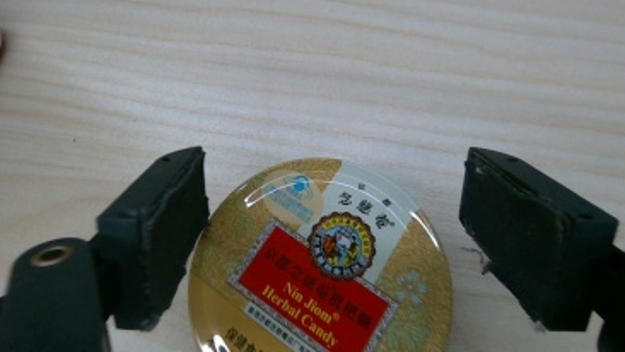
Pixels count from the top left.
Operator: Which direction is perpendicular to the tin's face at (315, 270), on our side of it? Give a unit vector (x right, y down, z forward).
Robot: (-0.01, -0.28, -0.96)
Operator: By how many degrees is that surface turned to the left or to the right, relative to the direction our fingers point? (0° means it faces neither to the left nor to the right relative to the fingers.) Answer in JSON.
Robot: {"direction": "left", "degrees": 4}
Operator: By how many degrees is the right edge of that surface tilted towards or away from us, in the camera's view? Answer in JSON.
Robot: {"direction": "none", "degrees": 0}
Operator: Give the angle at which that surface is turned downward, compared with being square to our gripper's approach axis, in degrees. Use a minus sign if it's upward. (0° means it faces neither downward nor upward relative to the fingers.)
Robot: -38
